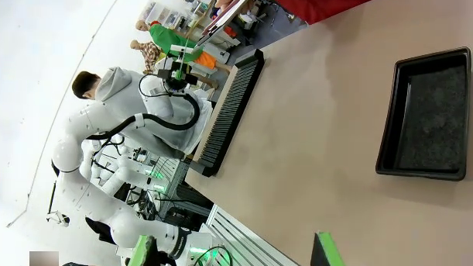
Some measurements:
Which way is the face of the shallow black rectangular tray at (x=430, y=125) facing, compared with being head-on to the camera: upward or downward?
Upward
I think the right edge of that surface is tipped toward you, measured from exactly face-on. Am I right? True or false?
True
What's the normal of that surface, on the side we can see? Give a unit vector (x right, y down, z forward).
x=-0.85, y=-0.41, z=-0.34
